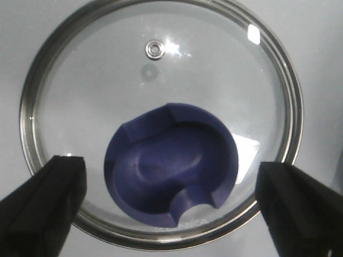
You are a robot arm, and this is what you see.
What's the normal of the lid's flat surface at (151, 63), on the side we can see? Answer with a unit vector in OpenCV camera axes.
x=0.08, y=0.30, z=-0.95
